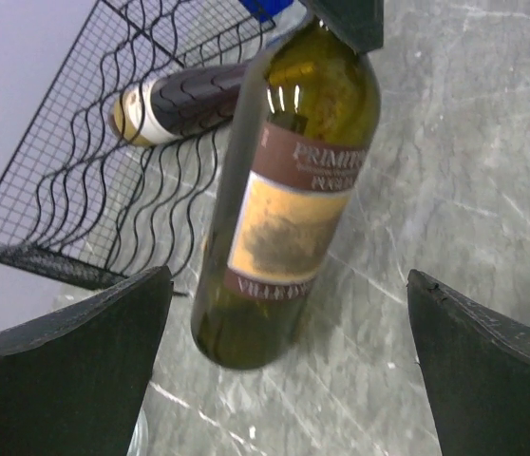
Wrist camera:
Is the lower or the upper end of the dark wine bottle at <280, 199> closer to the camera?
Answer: Upper.
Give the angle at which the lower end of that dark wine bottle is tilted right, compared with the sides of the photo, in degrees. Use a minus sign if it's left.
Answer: -16
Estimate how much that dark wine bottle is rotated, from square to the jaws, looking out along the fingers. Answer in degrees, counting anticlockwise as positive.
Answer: -18
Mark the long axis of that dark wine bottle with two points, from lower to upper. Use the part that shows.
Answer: <231, 368> and <333, 22>
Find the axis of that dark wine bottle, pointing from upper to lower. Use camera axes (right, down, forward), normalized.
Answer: [-0.24, 0.86, 0.45]
